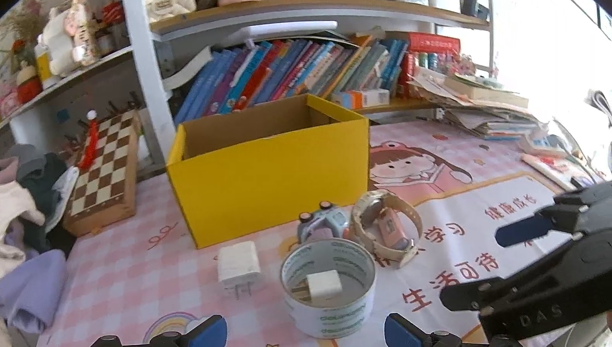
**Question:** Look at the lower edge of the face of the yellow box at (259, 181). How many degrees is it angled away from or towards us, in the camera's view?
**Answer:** 25 deg away

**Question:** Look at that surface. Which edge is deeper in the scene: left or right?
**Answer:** right

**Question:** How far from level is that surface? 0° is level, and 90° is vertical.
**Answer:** 90 deg

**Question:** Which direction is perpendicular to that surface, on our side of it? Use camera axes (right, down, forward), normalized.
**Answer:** [0.33, 0.40, -0.85]

